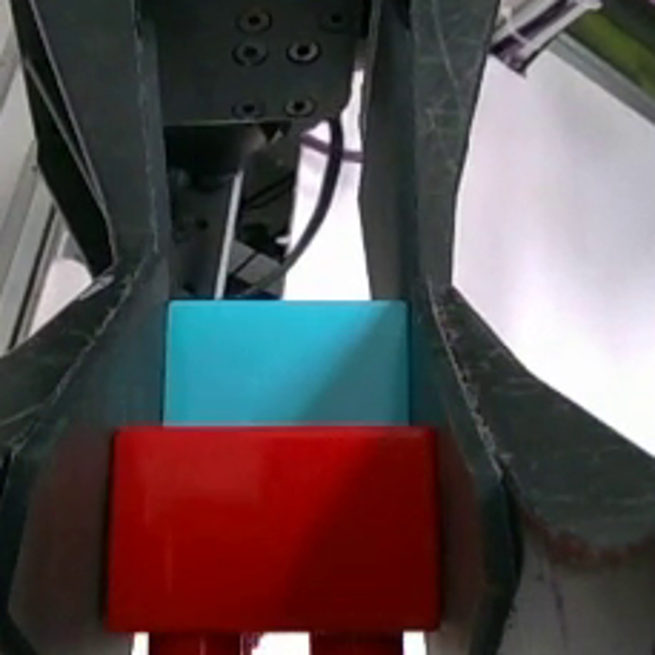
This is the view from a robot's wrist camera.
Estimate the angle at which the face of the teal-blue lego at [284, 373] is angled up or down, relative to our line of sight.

14° up.

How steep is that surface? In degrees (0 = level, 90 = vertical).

40°.

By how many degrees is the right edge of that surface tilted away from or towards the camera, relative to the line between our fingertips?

0°.

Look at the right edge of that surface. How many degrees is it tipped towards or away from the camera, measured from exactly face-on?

3° towards.

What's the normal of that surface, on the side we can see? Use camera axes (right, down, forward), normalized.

(-0.01, -0.29, -0.96)

